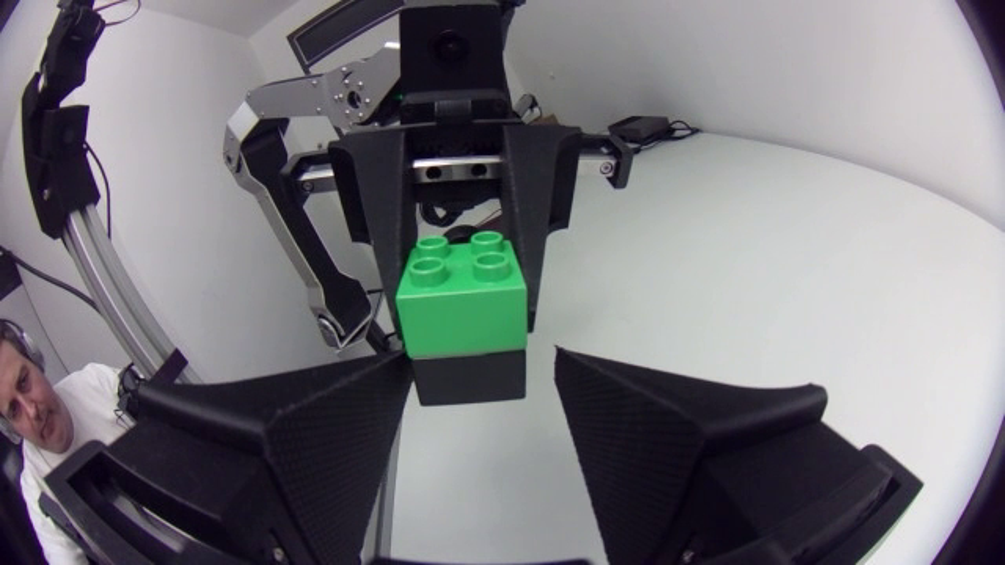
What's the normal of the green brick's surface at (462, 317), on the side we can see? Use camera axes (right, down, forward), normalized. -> x=0.09, y=0.49, z=-0.87
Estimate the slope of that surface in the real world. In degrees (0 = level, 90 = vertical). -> 87°
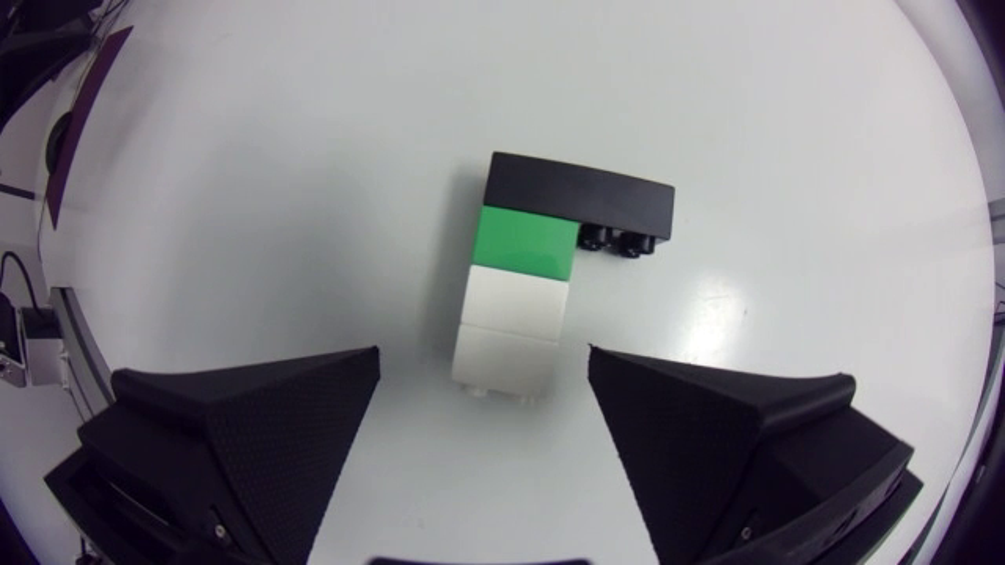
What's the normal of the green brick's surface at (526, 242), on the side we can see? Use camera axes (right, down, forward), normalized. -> x=-0.05, y=0.00, z=-1.00
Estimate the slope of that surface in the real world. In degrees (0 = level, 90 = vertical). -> 2°
